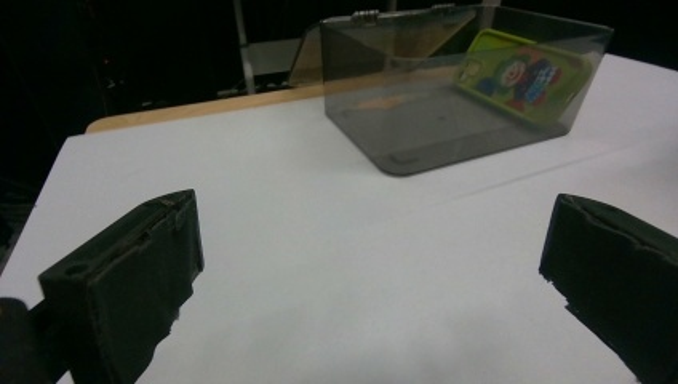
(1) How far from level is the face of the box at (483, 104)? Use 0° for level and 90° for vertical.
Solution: 89 degrees
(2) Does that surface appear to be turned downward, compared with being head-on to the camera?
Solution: yep
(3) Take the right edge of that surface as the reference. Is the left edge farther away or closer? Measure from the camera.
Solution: closer
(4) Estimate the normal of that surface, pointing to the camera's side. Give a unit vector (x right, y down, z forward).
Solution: (0.39, 0.54, -0.75)
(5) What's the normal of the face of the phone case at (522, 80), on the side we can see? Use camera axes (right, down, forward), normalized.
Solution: (0.40, 0.54, -0.75)
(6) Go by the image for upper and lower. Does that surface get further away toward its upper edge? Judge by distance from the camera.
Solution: nope
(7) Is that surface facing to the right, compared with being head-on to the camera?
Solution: yep
